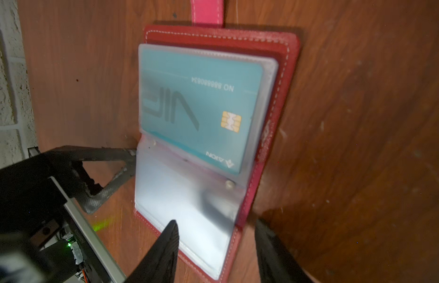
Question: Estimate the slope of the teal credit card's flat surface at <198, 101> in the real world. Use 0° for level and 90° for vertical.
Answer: 1 deg.

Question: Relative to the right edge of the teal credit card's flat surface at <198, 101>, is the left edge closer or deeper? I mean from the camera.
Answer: Deeper.

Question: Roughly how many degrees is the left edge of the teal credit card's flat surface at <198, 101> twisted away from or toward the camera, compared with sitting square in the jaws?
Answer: Away by 32 deg.

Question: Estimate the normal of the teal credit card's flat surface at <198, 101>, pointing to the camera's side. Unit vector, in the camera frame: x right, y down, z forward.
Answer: x=-0.51, y=0.20, z=-0.84

